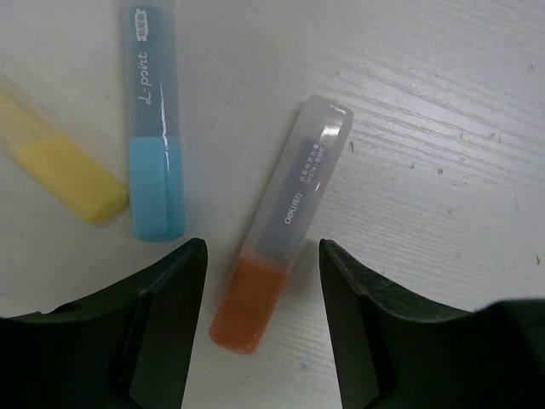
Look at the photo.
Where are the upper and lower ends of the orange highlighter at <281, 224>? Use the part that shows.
<328, 100> and <232, 351>
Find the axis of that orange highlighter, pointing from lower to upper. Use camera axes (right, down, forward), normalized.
(0.36, -0.93, 0.05)
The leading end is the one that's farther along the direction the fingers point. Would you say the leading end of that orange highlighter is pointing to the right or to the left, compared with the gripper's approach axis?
Right
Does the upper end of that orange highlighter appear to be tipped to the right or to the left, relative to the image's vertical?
Right
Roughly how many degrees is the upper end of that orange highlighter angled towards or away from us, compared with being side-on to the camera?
0°
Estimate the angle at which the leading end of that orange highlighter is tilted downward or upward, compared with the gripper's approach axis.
36° up
